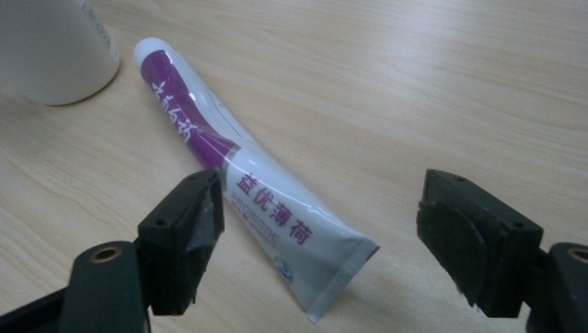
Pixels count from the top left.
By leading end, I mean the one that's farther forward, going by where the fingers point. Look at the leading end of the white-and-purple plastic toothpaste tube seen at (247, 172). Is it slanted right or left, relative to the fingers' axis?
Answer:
left
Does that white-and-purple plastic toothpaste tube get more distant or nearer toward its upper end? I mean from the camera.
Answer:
more distant
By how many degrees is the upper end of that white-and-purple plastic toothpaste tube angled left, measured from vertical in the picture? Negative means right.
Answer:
40
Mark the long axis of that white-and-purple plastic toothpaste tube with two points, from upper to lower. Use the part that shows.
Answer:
(140, 42) and (346, 291)
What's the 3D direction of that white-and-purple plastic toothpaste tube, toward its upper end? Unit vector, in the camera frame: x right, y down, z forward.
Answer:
[-0.60, -0.63, 0.49]
